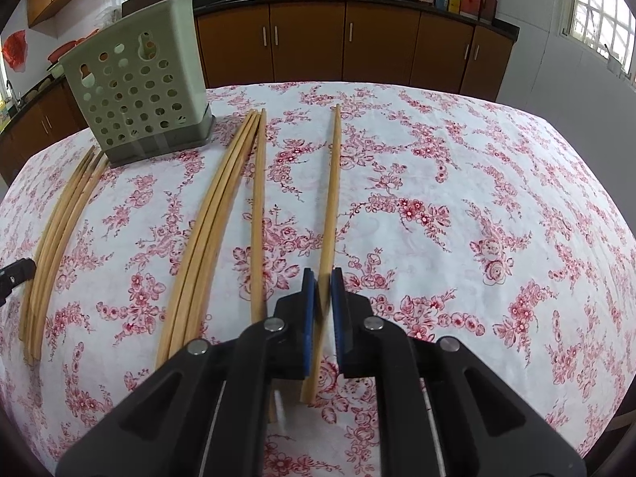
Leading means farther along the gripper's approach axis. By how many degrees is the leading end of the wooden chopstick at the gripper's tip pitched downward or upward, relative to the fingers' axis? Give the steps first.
Ends: upper x=339, y=104; lower x=312, y=404
Axis, lower to upper (right, down, forward): x=0.10, y=-0.83, z=0.55
Fingers: x=0.01, y=-0.34, z=0.94
Result: 37 deg up
